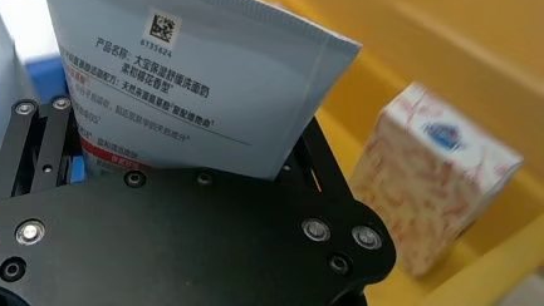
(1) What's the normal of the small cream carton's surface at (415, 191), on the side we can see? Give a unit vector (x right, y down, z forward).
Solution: (-0.74, 0.45, -0.50)
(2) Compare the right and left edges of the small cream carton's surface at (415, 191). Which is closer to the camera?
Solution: Right
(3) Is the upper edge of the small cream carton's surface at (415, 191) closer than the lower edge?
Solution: Yes
